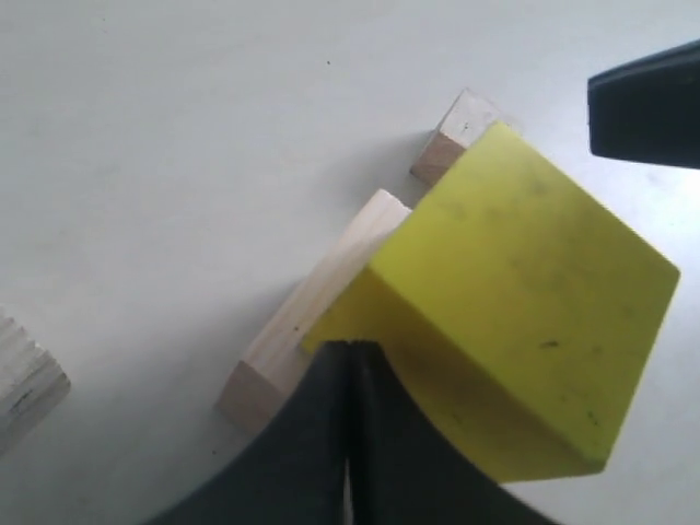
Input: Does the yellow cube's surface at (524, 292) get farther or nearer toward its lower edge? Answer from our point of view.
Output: nearer
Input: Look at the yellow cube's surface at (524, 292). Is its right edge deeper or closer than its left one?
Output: deeper
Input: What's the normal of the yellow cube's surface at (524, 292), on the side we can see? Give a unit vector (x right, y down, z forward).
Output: (0.26, -0.34, -0.90)
